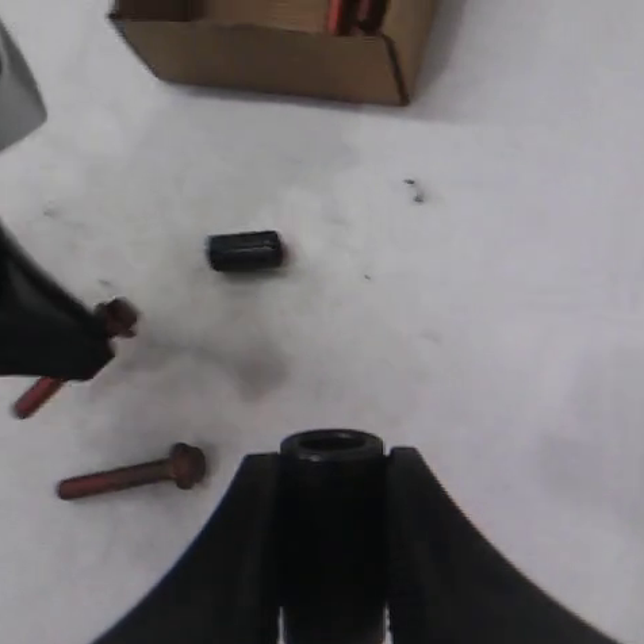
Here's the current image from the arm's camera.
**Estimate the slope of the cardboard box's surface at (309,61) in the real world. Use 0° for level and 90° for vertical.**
85 degrees

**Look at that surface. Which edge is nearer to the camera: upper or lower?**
Upper

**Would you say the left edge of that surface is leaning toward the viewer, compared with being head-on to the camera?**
No

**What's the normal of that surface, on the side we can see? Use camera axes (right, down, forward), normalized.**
[-0.28, 0.93, -0.25]

